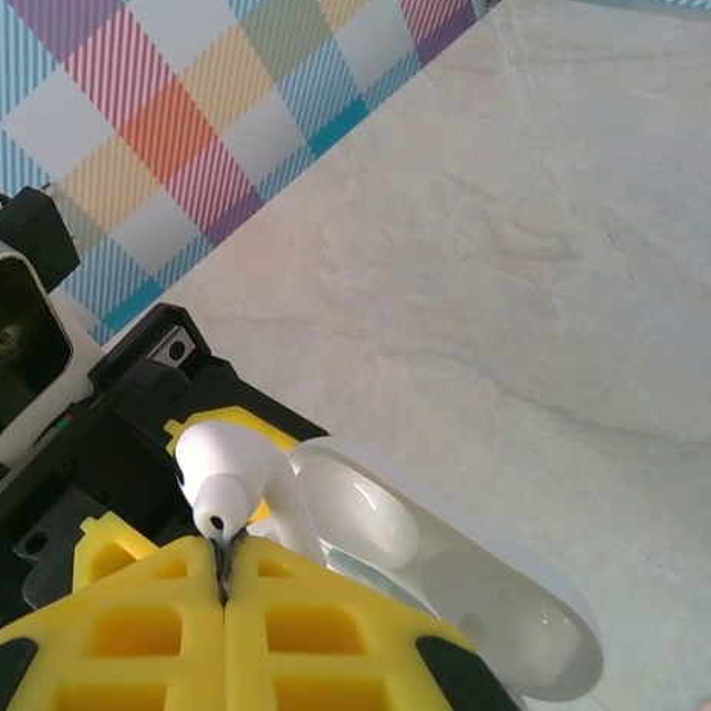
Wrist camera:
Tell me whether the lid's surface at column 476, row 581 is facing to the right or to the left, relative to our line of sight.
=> to the left
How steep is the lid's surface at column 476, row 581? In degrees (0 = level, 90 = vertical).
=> 46 degrees
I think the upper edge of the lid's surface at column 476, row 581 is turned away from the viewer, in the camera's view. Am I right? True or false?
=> false
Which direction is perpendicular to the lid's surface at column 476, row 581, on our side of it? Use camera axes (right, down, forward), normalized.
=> x=-0.40, y=0.26, z=-0.88
